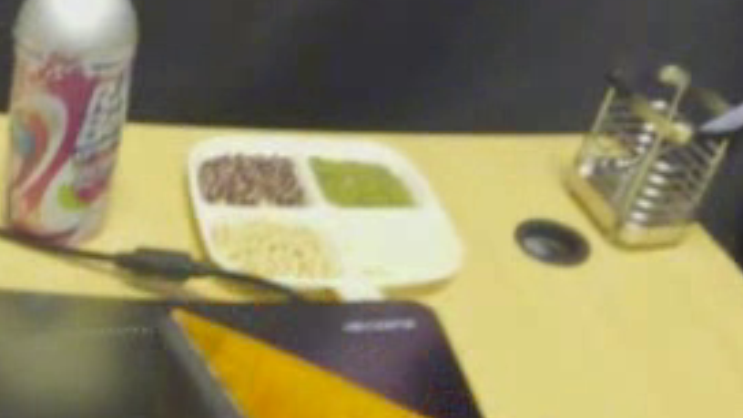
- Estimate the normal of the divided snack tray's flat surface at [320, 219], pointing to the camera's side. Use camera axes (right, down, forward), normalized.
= [0.21, -0.80, -0.56]
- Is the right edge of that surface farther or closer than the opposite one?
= farther
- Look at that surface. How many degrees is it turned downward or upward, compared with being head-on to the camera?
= up by 54 degrees
